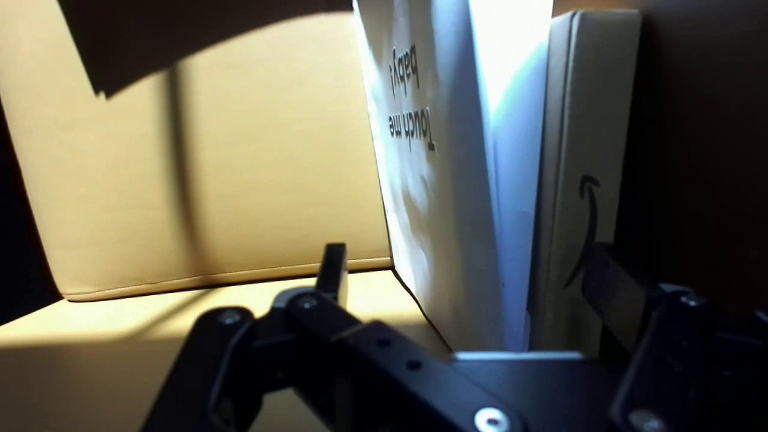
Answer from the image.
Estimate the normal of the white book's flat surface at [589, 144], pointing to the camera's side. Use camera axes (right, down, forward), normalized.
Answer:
x=0.13, y=0.21, z=-0.97
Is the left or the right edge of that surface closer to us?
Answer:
Left.
